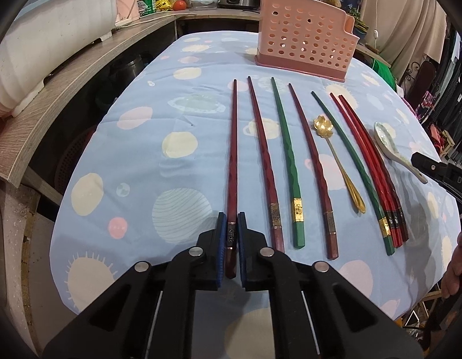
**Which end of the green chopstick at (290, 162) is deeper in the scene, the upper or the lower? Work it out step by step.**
Ends: upper (271, 77); lower (300, 248)
Axis, lower to upper (right, down, forward): (0.06, -0.86, 0.51)
Result: the upper end

